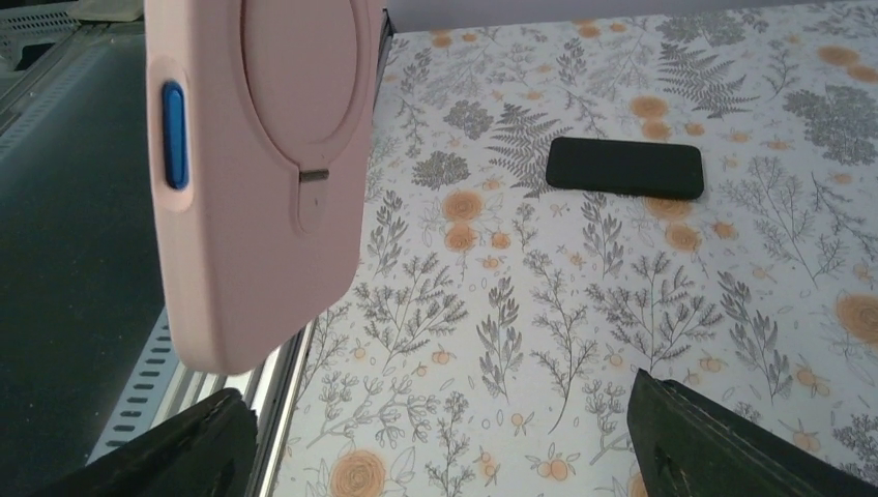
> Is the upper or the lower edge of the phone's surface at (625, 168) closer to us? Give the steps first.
Normal (right, down, forward): [-0.14, -0.58, -0.80]
Result: lower
